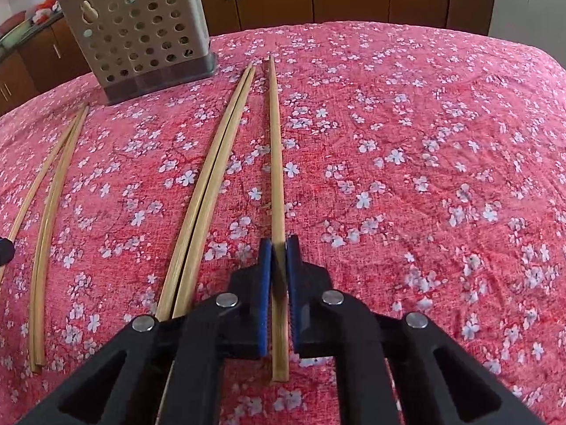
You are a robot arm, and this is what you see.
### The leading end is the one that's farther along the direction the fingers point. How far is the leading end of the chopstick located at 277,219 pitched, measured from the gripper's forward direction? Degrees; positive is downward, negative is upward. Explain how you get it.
Ends: upper 273,55; lower 282,381
Axis, lower to upper (right, down, forward): (-0.04, -0.84, 0.54)
Fingers: (-0.01, -0.38, 0.93)
Result: -35

